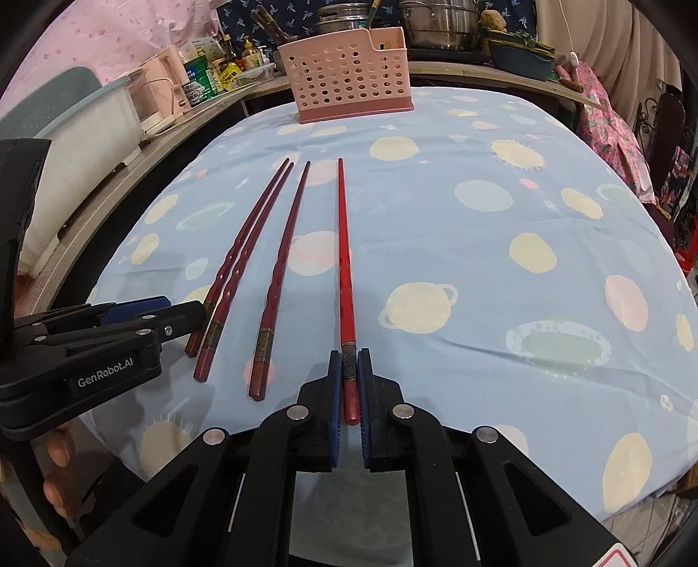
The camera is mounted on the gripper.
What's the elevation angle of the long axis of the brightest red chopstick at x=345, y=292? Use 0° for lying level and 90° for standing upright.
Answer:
2 degrees
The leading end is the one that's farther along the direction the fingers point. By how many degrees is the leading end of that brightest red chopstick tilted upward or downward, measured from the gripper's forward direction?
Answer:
37 degrees up
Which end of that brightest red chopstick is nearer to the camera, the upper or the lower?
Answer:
lower
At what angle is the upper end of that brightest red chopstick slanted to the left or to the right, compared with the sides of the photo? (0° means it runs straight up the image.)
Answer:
3 degrees left
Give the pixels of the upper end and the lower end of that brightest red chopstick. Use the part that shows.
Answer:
x=339, y=158 and x=352, y=425
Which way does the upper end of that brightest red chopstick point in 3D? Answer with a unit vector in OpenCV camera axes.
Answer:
[-0.04, -0.77, 0.64]
